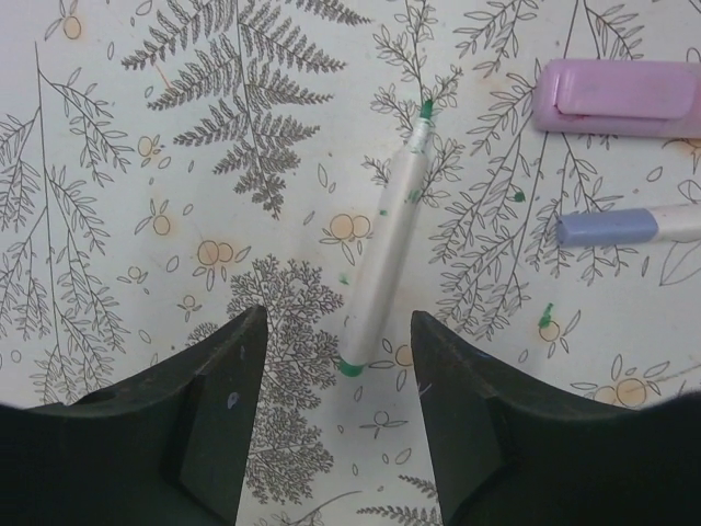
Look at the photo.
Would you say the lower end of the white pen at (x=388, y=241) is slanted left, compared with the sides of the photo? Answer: yes
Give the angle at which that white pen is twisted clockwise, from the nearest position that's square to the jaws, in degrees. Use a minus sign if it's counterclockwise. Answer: 16
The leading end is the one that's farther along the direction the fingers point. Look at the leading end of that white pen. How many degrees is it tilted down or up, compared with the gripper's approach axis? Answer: 54 deg up
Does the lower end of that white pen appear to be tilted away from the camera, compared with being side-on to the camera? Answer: yes
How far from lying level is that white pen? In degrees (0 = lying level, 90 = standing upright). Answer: 1 deg
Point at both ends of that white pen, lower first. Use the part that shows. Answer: (x=352, y=377) and (x=426, y=99)
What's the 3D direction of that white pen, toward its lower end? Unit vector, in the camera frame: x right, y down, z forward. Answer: (-0.24, 0.95, 0.22)
